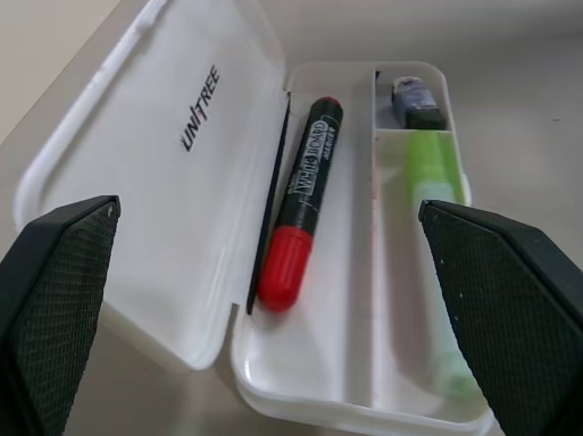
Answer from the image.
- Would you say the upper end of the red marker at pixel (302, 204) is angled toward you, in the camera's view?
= no
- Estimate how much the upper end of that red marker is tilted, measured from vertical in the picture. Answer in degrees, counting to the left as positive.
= -15
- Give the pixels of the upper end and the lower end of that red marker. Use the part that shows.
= (330, 98) and (272, 310)
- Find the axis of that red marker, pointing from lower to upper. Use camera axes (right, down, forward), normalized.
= (0.23, -0.79, 0.57)
